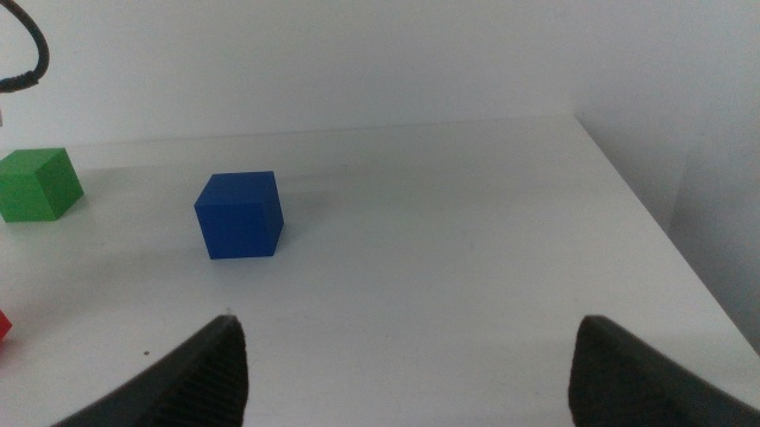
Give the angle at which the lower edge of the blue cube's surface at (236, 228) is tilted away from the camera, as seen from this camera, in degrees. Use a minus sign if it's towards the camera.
36

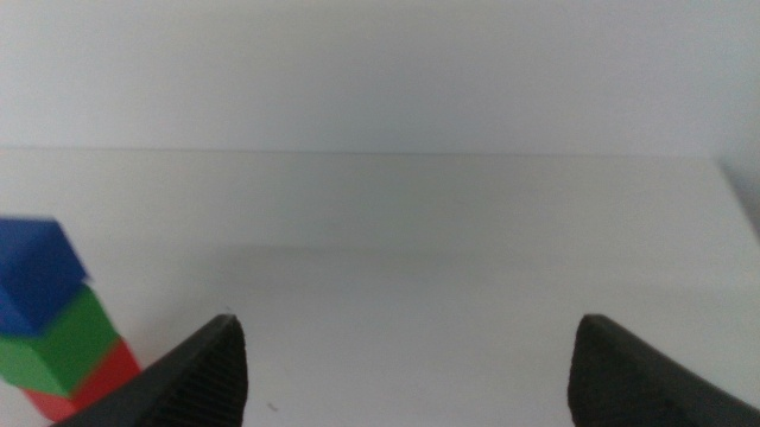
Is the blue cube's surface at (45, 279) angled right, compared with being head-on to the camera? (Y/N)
Y

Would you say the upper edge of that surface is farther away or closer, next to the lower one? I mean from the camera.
Closer

